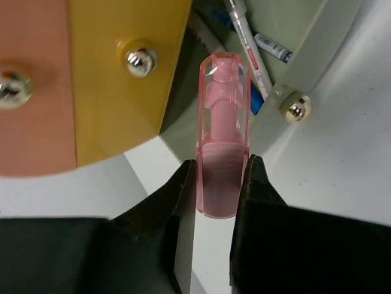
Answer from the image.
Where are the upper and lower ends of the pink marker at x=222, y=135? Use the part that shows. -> x=226, y=52 and x=218, y=218
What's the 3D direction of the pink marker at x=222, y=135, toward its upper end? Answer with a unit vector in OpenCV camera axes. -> x=0.01, y=-0.93, z=-0.38
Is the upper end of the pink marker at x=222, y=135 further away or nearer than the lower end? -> Nearer.
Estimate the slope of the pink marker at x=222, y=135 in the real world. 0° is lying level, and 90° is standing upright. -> 9 degrees.
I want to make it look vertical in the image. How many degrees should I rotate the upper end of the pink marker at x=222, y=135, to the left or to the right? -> Turn it left by 3 degrees.
